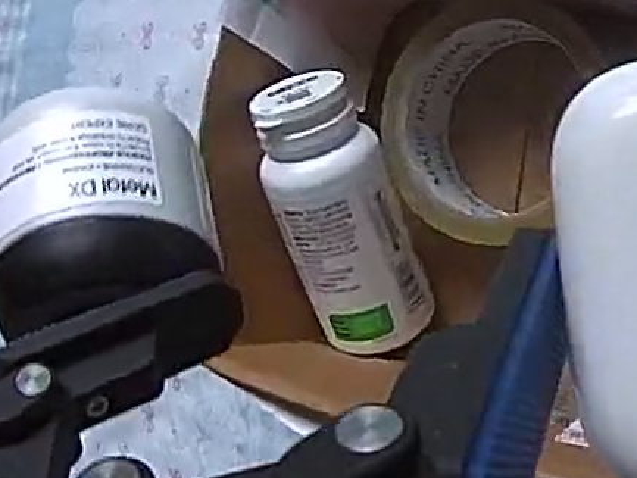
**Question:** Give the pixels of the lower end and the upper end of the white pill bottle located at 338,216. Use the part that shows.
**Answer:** 390,354 and 294,74

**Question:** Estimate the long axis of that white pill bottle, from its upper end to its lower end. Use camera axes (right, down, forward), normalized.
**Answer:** (0.31, 0.89, 0.33)

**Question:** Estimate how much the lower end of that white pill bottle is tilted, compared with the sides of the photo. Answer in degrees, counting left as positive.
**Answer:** -19

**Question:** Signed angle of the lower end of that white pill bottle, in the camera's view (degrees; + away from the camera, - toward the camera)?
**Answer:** 19

